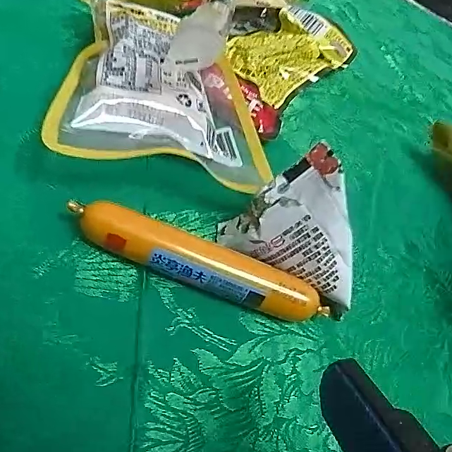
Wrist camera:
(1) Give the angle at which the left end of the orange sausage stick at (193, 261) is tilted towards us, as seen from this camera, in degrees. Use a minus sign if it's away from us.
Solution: 7
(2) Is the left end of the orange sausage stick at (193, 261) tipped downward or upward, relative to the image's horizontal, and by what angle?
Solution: 23° up
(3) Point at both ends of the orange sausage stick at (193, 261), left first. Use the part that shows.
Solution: (66, 207) and (320, 315)
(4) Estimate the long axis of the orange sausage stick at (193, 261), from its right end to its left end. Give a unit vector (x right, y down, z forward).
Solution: (-0.91, -0.39, -0.15)
